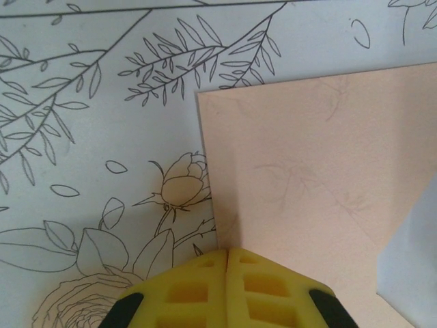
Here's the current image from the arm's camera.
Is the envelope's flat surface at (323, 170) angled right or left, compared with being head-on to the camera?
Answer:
right
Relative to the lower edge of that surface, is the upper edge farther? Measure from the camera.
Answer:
no
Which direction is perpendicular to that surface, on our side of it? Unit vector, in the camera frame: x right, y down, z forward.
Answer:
[0.23, 0.22, -0.95]
